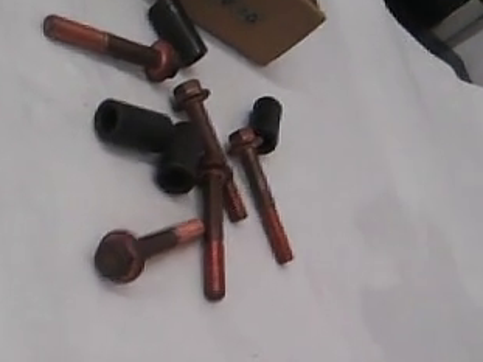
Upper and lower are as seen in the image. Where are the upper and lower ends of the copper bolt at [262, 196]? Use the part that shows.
[238, 129] and [286, 262]
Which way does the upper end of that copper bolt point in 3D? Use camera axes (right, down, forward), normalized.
x=-0.33, y=-0.92, z=0.23
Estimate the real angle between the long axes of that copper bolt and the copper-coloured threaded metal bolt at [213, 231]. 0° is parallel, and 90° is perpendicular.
27 deg
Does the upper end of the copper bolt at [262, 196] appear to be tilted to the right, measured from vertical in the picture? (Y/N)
N
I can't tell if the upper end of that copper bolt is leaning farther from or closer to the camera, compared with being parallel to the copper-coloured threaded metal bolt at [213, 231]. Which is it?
closer to the camera
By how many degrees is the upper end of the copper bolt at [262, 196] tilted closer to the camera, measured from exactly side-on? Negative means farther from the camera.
-11
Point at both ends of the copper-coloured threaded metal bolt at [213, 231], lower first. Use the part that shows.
[215, 300] and [212, 162]
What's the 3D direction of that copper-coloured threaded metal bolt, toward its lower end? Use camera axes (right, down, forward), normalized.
x=0.04, y=0.81, z=-0.58
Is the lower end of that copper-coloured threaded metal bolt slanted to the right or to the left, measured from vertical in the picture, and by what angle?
to the right by 1 deg
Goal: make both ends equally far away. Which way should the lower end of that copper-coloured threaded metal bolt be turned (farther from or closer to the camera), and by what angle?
turn it farther from the camera by 32 deg
